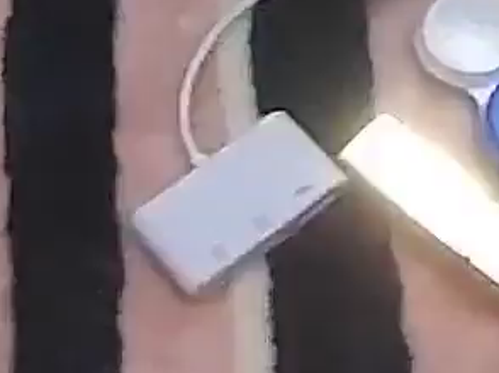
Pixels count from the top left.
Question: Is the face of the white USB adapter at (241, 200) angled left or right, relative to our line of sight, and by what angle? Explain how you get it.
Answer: Normal (right, down, forward): (-0.14, -0.19, -0.97)
Result: left by 9°

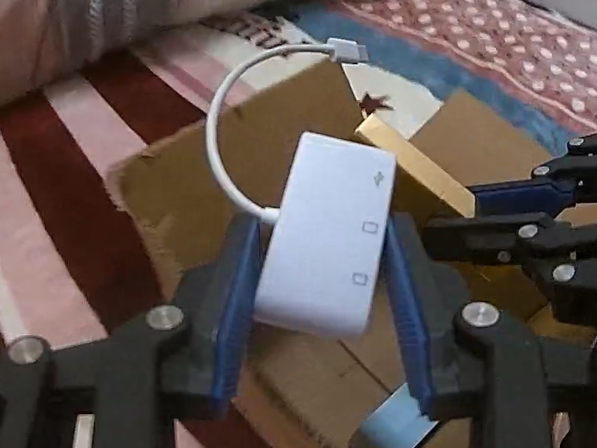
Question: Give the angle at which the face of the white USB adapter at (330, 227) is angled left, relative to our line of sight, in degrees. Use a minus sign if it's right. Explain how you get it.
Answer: Normal (right, down, forward): (0.03, -0.41, -0.91)
Result: -5

